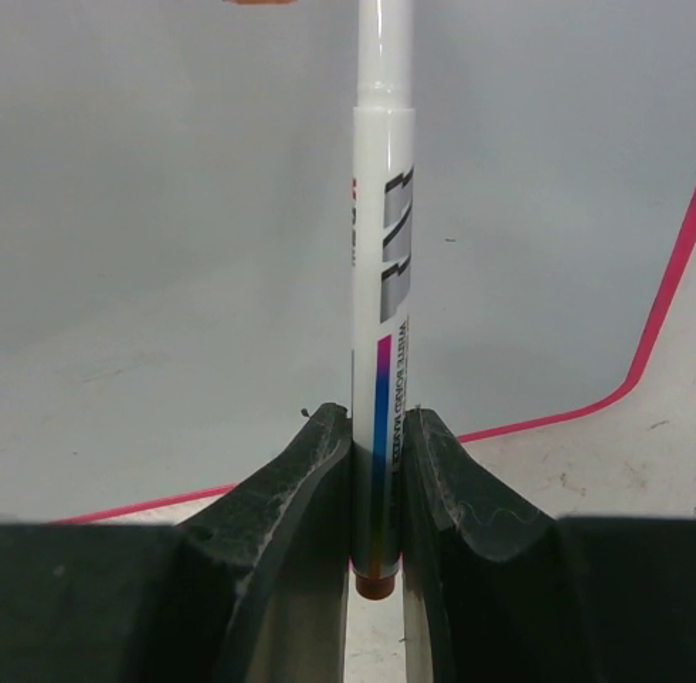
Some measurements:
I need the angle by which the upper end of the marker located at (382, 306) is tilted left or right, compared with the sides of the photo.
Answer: 2° right
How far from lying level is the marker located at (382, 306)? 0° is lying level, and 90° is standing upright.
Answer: 17°
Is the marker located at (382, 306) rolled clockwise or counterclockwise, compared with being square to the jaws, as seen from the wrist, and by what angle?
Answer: 2° clockwise
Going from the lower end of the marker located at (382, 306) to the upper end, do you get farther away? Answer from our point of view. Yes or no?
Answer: no
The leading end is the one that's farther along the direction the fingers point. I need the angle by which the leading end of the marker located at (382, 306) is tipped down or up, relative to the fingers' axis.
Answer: 53° up
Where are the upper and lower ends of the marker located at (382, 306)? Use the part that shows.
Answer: (391, 0) and (373, 598)
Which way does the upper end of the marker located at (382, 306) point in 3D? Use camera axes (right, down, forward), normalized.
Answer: (0.02, -0.97, -0.23)
